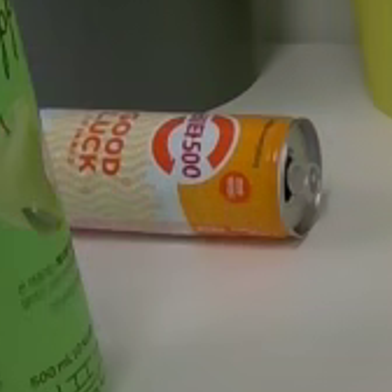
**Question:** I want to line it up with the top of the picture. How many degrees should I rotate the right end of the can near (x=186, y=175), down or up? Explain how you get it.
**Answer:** Ends: right (x=321, y=185); left (x=38, y=165)
Result: turn it 4 degrees up

